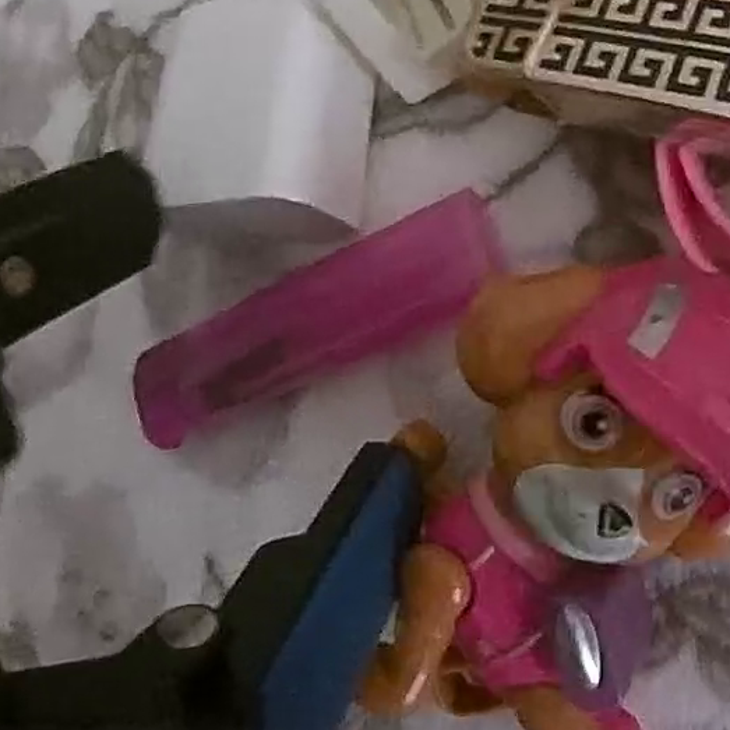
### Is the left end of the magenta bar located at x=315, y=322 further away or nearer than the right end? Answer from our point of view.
further away

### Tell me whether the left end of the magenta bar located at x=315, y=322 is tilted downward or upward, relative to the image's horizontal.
down

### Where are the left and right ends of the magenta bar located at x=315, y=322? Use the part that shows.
x=134, y=415 and x=500, y=231

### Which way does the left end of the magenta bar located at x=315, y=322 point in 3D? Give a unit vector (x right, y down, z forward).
x=-0.81, y=0.38, z=0.44

